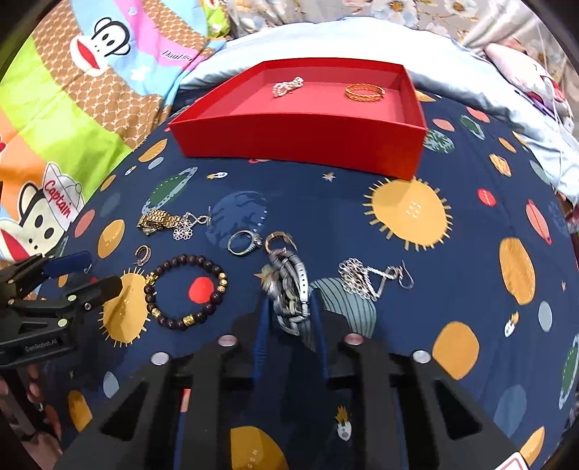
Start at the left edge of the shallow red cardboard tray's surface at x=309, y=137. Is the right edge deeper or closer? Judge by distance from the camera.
closer
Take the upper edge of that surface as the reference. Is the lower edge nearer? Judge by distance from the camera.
no
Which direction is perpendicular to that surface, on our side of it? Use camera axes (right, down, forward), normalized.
(-0.33, 0.82, -0.46)
